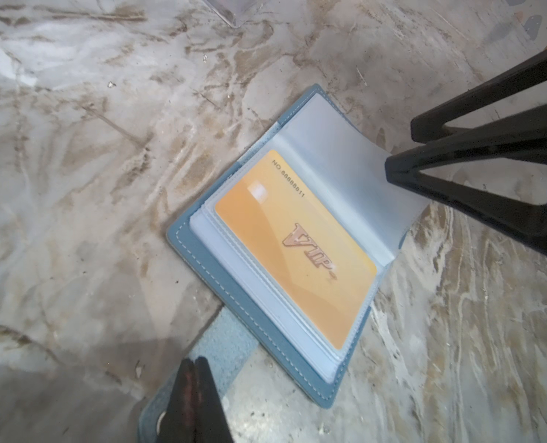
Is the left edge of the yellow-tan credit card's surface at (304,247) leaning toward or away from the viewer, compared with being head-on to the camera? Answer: Toward the viewer.
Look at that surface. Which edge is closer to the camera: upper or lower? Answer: The lower edge.
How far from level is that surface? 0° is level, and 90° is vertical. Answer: 0 deg.
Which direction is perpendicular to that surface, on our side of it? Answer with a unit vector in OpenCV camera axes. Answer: x=0.56, y=-0.33, z=-0.76
